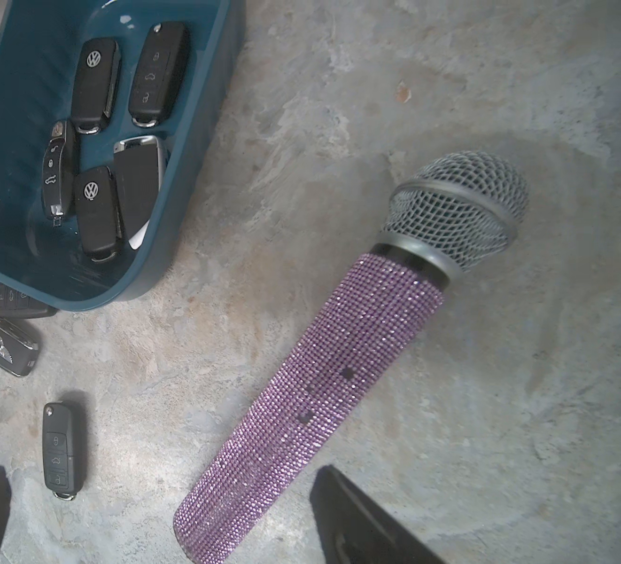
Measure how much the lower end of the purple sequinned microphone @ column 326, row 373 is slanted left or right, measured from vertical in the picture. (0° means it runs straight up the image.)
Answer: 39 degrees left
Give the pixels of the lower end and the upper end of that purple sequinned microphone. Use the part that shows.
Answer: column 182, row 549 and column 500, row 158
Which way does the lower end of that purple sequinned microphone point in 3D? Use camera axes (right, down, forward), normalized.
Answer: x=-0.58, y=0.81, z=-0.06
